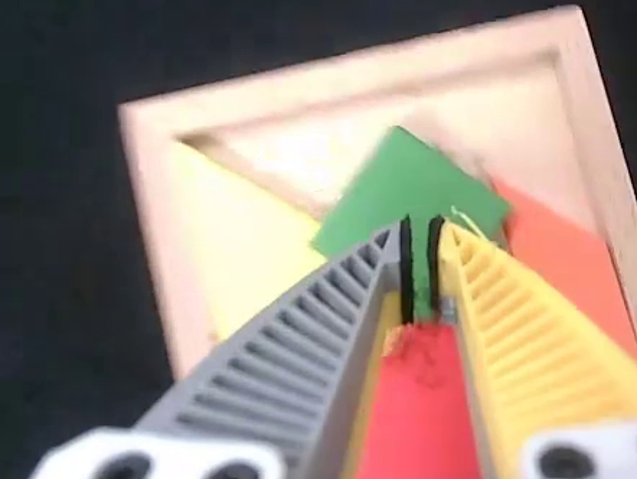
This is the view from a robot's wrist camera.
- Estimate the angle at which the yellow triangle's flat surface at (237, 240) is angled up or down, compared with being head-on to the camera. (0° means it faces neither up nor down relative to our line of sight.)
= Up by 1°.
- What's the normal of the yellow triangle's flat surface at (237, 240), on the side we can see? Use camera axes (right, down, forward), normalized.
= (-0.03, -0.01, -1.00)
